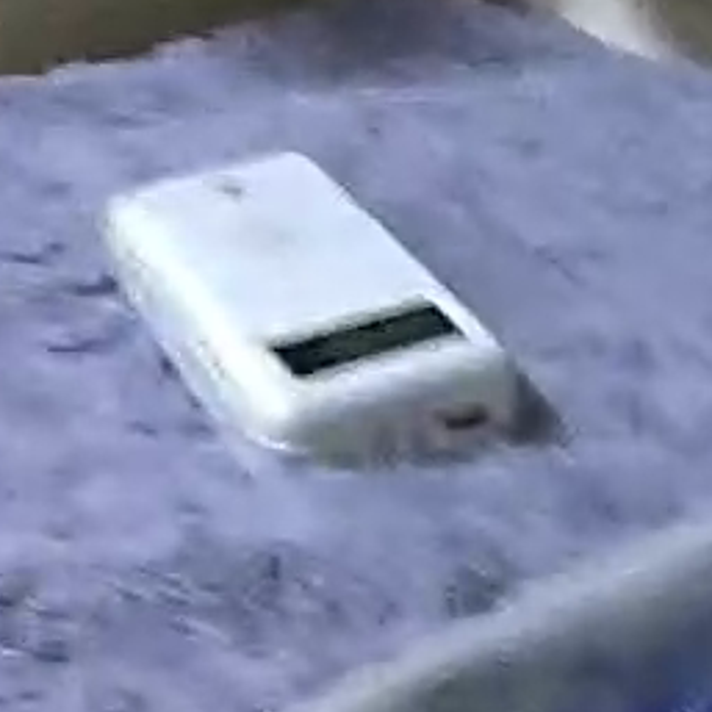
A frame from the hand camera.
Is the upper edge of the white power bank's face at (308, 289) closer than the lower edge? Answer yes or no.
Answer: No
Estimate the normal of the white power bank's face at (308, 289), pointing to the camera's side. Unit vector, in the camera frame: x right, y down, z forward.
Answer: x=-0.03, y=-0.85, z=-0.52
